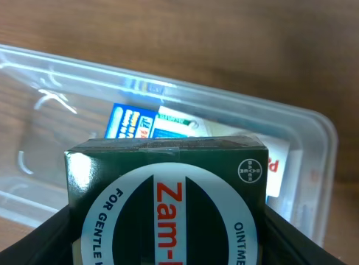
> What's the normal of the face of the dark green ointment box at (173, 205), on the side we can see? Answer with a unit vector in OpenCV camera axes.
x=0.04, y=0.04, z=-1.00
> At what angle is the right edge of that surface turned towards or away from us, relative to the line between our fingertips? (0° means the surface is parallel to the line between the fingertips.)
0 deg
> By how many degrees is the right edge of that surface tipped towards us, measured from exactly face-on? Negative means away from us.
-1
